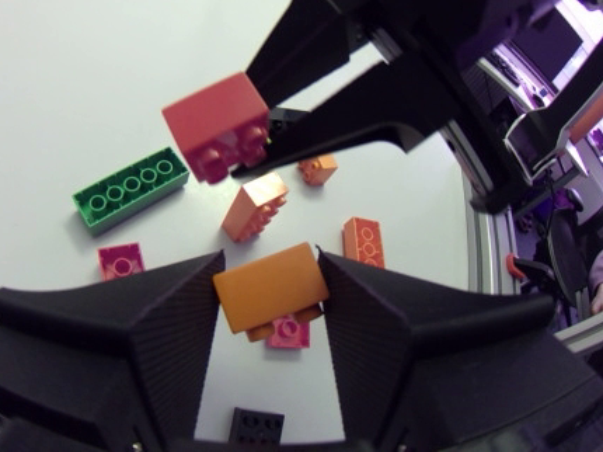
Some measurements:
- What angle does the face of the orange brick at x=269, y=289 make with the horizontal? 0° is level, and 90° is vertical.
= 24 deg
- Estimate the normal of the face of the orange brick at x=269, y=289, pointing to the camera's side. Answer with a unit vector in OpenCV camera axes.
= [0.13, -0.18, -0.98]
